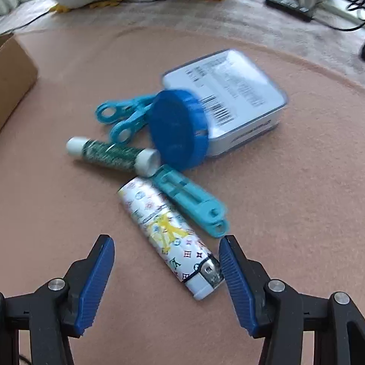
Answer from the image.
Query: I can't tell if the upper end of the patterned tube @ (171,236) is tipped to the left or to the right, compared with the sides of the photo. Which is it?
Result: left
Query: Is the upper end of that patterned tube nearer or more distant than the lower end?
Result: more distant
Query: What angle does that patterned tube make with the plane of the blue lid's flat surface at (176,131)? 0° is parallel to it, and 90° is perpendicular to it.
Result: 2 degrees
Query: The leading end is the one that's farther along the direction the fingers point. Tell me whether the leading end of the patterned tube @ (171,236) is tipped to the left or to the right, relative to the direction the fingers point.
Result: left
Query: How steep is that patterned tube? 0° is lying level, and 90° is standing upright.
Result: 2 degrees
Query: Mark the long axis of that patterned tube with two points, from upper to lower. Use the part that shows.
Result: (129,182) and (214,289)
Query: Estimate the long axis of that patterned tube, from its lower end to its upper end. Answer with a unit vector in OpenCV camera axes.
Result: (-0.62, -0.69, 0.37)
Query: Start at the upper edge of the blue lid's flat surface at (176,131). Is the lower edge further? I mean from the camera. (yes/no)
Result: yes
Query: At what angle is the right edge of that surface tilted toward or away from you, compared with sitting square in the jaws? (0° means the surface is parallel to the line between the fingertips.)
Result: toward by 52 degrees
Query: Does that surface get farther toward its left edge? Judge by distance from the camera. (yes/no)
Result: yes
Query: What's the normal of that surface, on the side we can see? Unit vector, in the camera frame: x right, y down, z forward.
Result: (-0.74, 0.28, -0.61)
